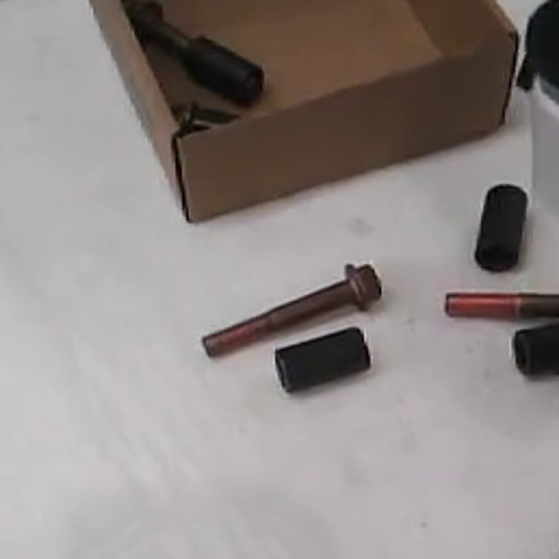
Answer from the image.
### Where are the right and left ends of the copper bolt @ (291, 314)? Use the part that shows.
(379, 279) and (204, 349)

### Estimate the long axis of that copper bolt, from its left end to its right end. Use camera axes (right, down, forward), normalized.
x=0.92, y=-0.36, z=0.14

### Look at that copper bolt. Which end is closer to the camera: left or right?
Left

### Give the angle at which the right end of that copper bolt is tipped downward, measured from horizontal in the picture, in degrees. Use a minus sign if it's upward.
-22

